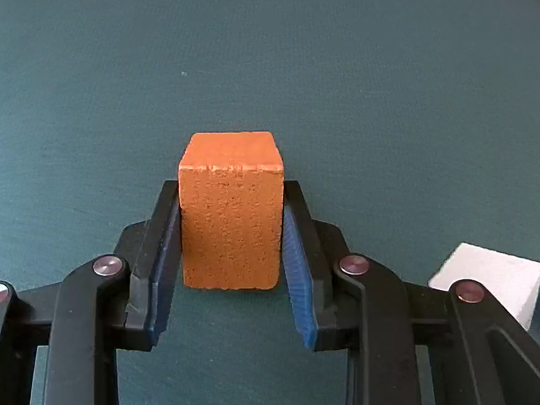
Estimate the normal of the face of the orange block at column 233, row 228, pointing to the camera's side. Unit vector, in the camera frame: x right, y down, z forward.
x=0.06, y=0.42, z=-0.91
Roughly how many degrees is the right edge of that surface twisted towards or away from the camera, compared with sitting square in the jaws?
2° towards.
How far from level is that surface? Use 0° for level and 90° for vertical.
50°.
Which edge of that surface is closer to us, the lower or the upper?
Upper.
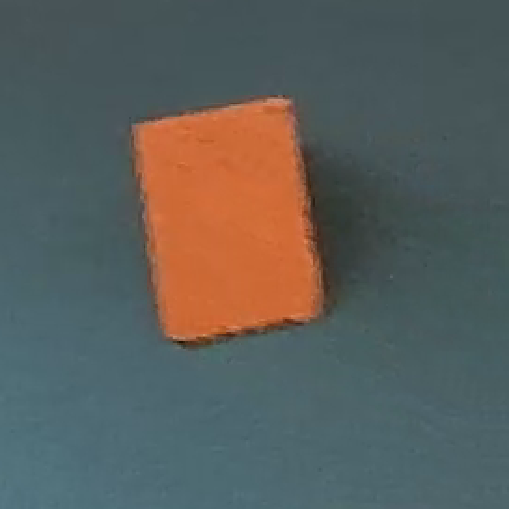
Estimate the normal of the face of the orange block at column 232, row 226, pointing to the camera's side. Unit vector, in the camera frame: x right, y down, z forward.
x=-0.10, y=-0.06, z=-0.99
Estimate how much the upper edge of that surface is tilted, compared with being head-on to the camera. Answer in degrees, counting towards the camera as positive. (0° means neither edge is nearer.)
-5
